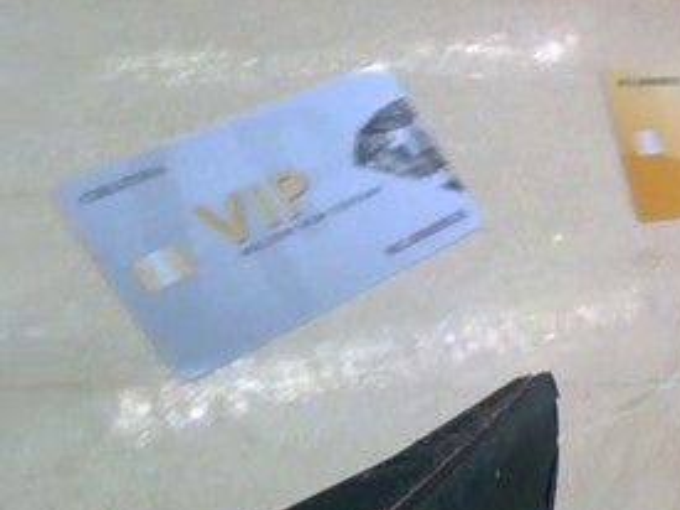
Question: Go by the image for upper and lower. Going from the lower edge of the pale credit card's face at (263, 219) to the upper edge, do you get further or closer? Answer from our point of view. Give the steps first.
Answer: Normal (right, down, forward): (0.21, -0.25, -0.95)
Result: further

